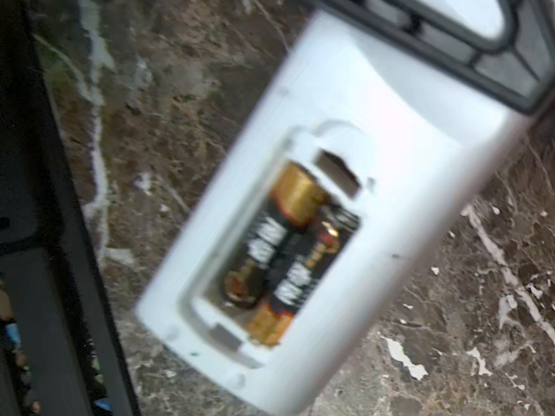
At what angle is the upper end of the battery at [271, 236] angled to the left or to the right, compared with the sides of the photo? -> 31 degrees to the right
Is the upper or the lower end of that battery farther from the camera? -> the lower end
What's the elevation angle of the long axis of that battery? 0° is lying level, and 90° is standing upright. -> 27 degrees
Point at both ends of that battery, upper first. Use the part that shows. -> [309, 172] and [230, 303]
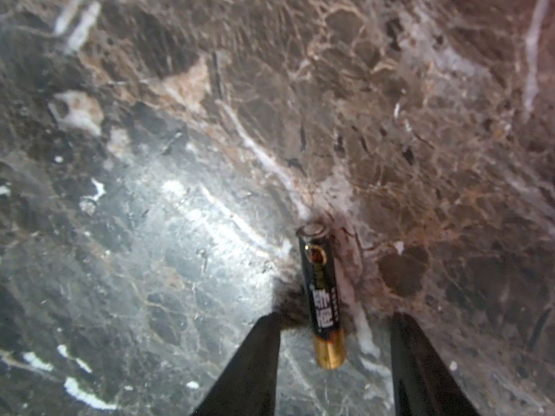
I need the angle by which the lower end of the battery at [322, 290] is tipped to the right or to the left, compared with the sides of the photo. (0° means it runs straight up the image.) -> 8 degrees to the right
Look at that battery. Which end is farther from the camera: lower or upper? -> the lower end
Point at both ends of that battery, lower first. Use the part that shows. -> [332, 369] and [312, 222]
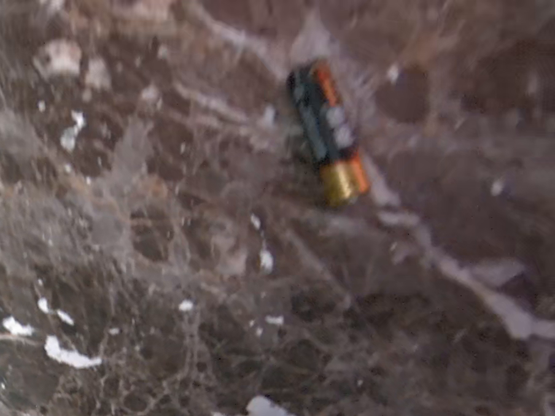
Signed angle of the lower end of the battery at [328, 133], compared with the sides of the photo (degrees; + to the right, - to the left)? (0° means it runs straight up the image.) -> 17
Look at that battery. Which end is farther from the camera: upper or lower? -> the upper end
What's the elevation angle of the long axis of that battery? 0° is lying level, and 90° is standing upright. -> 1 degree
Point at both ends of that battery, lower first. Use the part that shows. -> [349, 202] and [307, 62]
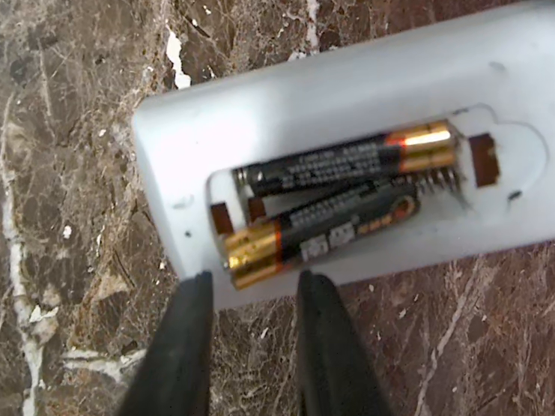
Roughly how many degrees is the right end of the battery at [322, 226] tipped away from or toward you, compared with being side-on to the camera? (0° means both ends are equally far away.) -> 4 degrees away from me
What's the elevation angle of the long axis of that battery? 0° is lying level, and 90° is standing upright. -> 13 degrees
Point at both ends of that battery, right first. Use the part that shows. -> [418, 187] and [226, 266]
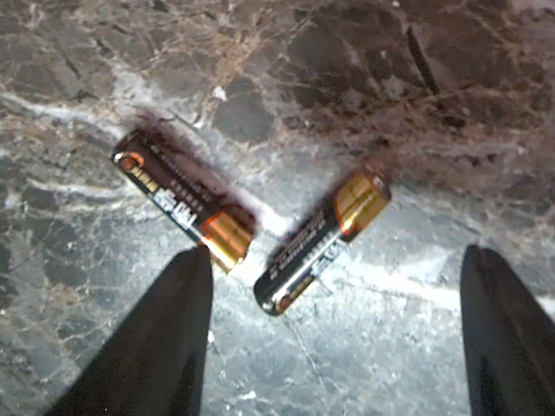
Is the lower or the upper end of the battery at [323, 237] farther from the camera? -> the lower end
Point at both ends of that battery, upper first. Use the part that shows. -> [379, 174] and [261, 307]
